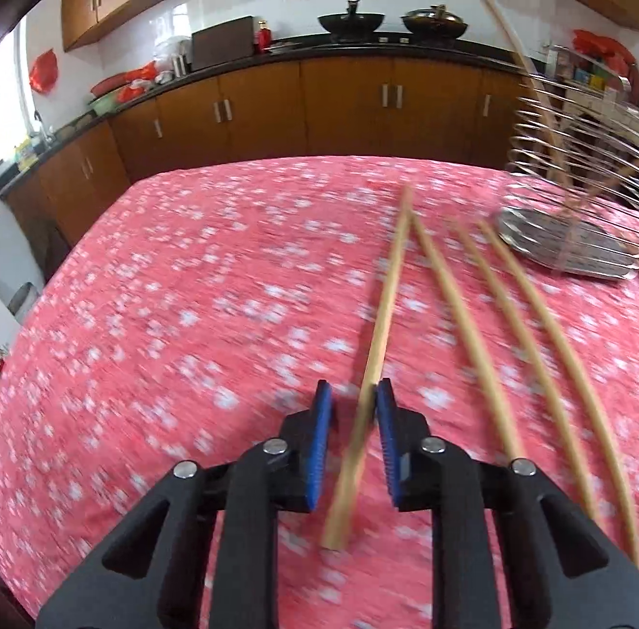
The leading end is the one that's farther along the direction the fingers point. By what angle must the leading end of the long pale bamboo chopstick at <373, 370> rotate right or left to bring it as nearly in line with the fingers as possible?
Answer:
Turn it 16° left
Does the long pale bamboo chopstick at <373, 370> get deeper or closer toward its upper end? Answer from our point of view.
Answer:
Deeper
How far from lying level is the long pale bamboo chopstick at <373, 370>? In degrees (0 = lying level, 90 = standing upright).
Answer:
0°
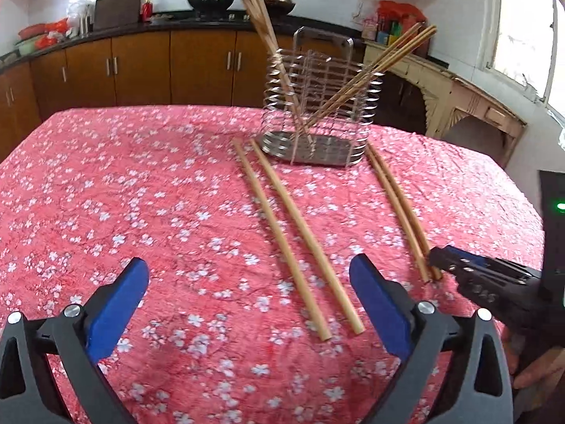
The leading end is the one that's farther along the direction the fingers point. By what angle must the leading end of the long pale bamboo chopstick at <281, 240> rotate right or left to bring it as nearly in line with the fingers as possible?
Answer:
Turn it 17° right
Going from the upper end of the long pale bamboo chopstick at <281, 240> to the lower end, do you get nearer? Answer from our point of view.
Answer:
Yes
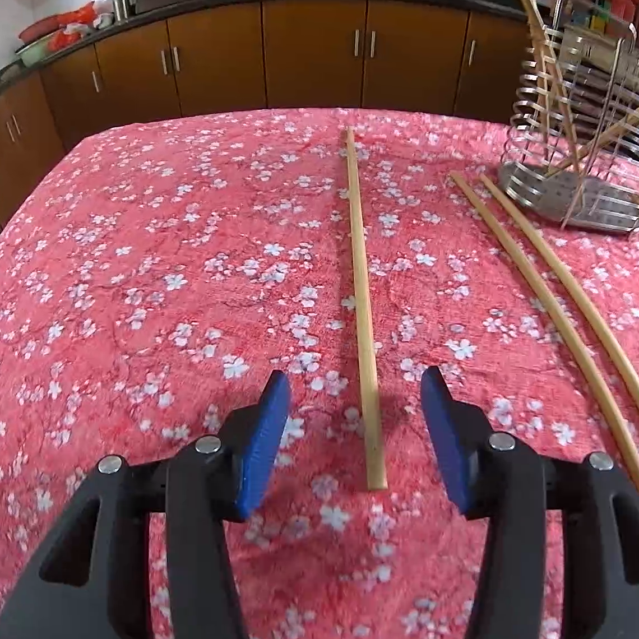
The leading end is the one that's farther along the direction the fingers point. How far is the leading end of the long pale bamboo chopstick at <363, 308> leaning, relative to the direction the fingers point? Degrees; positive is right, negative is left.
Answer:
-3
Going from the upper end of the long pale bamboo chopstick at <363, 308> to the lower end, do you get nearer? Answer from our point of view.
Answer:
Yes
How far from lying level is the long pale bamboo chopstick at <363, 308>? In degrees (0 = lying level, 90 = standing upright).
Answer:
0°
